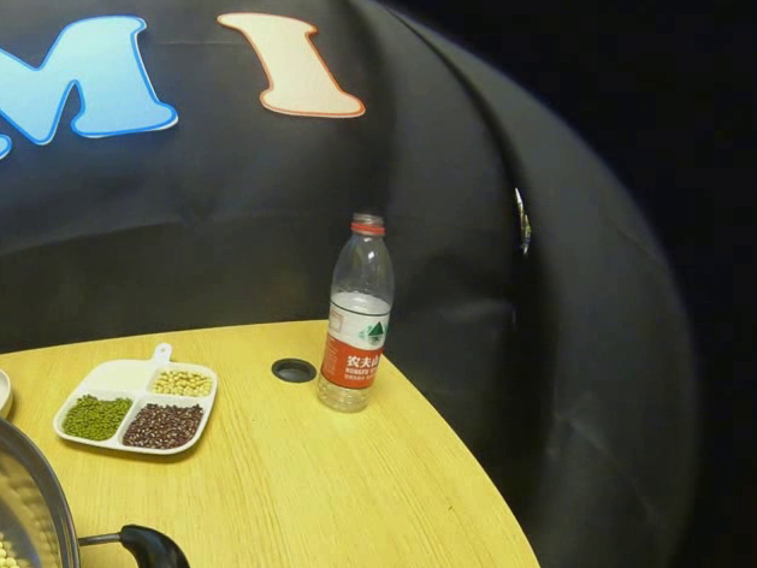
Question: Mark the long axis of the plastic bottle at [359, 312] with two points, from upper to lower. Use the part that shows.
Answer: [365, 213] and [340, 411]

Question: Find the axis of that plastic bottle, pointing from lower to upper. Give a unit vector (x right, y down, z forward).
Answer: (0.14, -0.98, -0.11)

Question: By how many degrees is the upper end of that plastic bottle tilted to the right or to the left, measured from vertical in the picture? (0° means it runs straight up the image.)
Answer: 7° to the right

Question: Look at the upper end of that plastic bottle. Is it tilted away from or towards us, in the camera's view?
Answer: towards us

